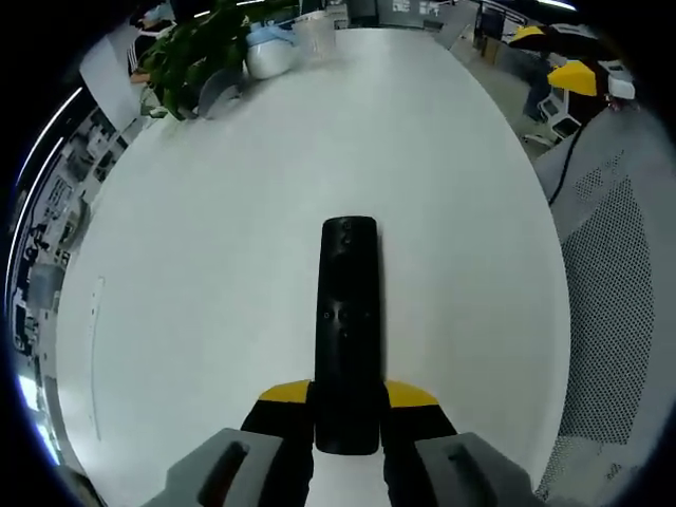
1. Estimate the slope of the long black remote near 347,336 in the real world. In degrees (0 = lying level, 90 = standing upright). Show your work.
Ends: lower 344,454; upper 350,216
Axis, upper to lower (right, down, forward): [-0.04, 0.90, -0.43]
Up: [-0.14, -0.42, -0.90]
Result: 1°
